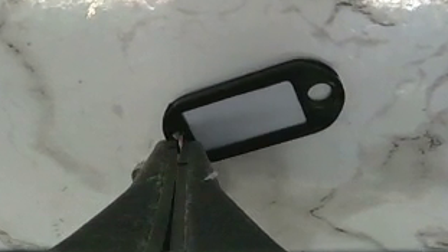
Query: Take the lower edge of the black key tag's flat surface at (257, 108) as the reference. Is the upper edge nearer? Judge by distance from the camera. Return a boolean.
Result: True
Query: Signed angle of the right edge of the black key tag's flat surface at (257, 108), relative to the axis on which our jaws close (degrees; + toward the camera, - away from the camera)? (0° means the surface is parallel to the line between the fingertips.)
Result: 7
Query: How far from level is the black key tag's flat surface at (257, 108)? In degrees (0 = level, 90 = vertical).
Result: 2°
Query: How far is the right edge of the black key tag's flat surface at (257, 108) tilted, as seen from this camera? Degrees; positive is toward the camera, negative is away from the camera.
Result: 3
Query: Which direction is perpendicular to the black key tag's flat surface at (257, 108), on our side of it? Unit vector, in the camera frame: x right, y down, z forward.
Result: [-0.09, 0.49, -0.87]
